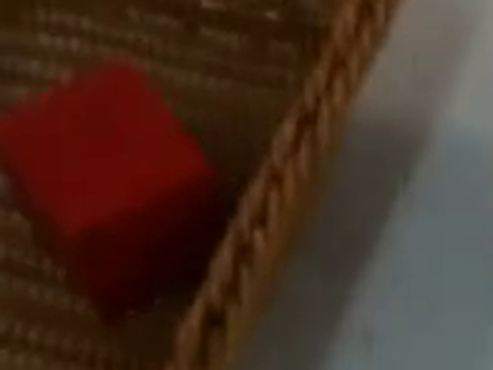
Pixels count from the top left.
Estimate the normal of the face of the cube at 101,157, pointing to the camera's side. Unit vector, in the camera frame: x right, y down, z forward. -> x=-0.30, y=-0.58, z=-0.75
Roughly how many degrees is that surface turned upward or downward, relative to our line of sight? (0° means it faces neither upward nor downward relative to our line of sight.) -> 39 degrees upward.
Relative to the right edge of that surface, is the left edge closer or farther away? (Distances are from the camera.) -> Farther away.
